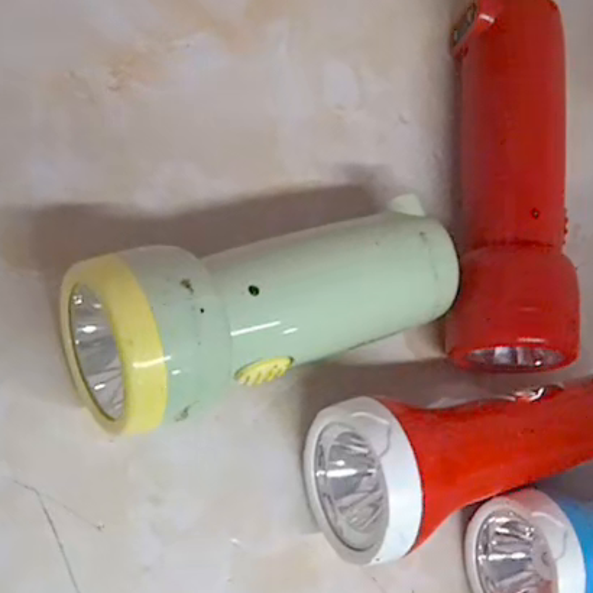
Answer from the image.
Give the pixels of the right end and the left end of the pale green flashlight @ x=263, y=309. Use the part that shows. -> x=455, y=255 and x=66, y=364
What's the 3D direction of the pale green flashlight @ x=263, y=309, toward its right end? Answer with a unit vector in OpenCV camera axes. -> x=0.78, y=-0.21, z=0.59
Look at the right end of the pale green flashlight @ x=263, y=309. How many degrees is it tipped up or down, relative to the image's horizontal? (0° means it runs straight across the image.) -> Up by 16°.
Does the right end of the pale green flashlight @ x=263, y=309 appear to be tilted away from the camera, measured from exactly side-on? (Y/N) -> Y
